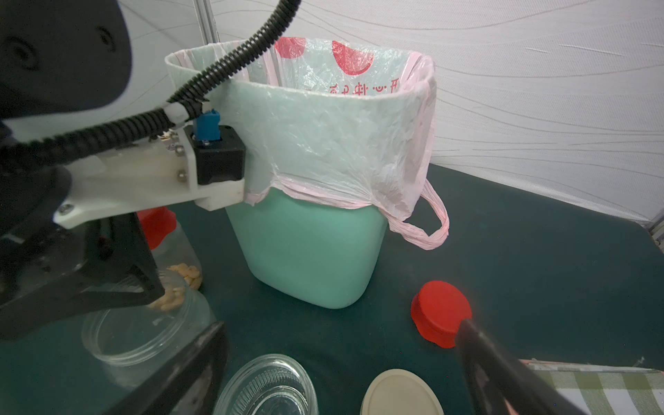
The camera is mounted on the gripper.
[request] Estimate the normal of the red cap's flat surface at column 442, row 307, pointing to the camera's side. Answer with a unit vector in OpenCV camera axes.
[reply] (0.07, -0.70, -0.71)
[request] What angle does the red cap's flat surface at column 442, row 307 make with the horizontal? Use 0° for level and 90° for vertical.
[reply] 5 degrees
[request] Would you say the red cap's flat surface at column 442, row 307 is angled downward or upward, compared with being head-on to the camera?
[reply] up
